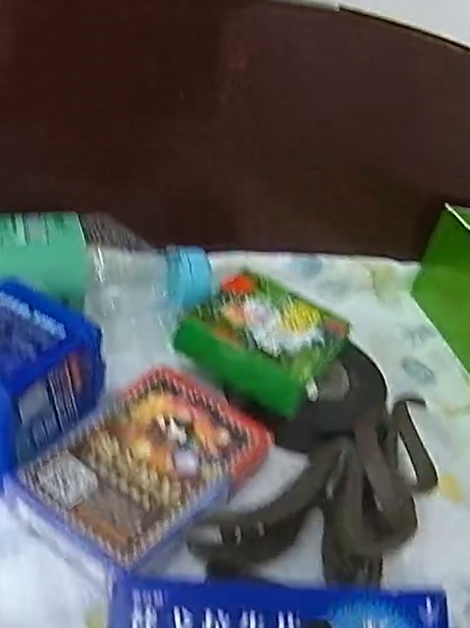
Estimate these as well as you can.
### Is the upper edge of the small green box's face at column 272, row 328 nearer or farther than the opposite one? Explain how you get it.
Normal (right, down, forward): [0.22, -0.80, -0.55]
Result: Farther.

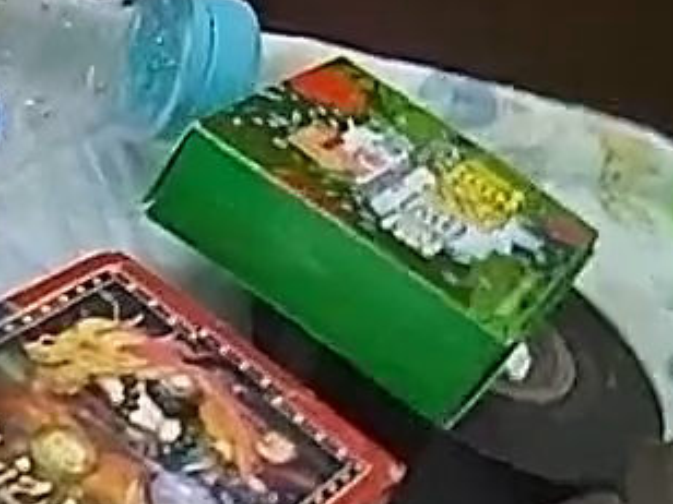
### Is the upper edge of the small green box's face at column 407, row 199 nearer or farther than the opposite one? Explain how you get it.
Normal (right, down, forward): [0.42, -0.77, -0.48]
Result: Farther.

